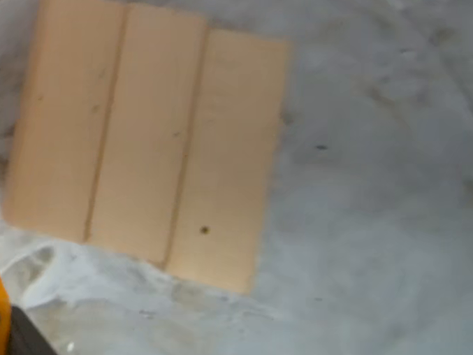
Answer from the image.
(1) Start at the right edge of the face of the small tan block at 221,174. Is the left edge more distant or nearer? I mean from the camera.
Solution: Nearer
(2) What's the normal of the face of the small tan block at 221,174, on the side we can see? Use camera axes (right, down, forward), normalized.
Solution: (0.52, 0.11, -0.85)
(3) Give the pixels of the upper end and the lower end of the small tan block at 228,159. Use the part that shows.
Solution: 246,32 and 209,288
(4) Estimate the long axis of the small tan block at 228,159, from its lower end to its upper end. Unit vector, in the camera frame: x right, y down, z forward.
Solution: (0.18, -0.98, -0.02)
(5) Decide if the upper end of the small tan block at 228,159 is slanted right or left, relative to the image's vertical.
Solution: Right
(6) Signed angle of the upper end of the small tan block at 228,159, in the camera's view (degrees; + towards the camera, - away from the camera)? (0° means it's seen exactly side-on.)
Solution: 0
